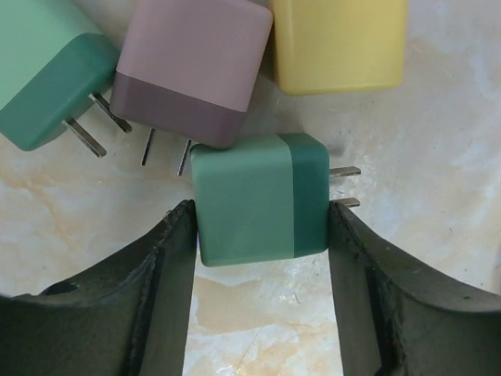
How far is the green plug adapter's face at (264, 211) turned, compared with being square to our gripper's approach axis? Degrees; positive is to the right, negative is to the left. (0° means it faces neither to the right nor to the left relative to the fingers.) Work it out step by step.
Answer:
Normal (right, down, forward): (0.11, 0.34, -0.94)
Fingers: (0.02, -0.81, 0.59)
Result: 10
